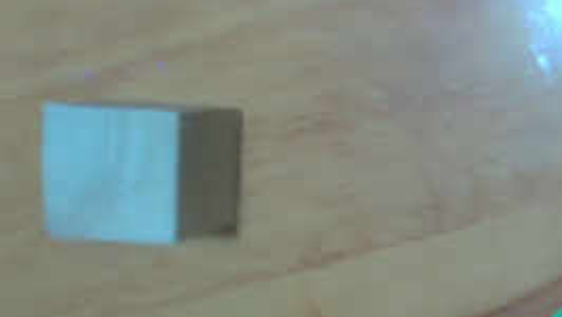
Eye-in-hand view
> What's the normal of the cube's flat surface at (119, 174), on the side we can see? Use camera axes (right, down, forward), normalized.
x=-0.35, y=0.08, z=-0.93
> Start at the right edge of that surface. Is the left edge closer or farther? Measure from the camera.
farther
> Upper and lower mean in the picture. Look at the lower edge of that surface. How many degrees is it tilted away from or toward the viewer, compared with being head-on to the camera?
away from the viewer by 6 degrees
